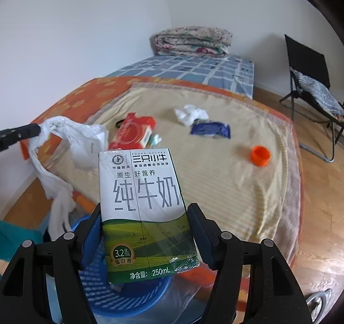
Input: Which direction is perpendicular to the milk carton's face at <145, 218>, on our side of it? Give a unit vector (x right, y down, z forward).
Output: x=0.26, y=-0.56, z=-0.79
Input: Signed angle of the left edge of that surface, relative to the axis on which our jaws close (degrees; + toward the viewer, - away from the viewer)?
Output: 7
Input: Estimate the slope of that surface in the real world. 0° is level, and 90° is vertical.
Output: 16 degrees
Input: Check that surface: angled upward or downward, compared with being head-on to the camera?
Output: Upward
